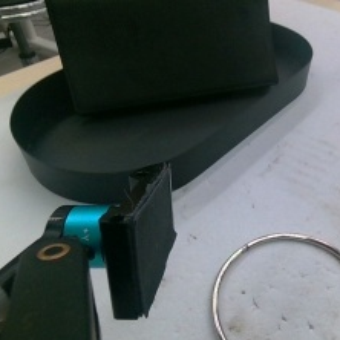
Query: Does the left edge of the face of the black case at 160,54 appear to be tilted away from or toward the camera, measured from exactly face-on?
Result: Toward
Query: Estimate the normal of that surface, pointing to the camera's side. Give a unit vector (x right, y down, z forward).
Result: [0.16, 0.19, -0.97]
